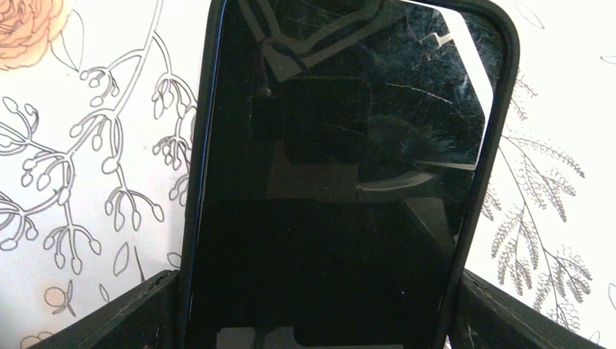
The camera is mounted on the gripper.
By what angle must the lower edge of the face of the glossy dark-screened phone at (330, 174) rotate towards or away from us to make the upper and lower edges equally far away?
turn it towards us by 8°

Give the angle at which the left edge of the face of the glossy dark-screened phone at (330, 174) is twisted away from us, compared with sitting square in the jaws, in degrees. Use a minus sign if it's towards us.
-1

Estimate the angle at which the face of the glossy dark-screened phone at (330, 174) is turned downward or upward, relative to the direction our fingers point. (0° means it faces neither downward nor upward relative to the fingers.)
up by 18°

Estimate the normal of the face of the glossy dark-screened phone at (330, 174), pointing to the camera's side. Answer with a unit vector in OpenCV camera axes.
[0.00, 0.13, -0.99]

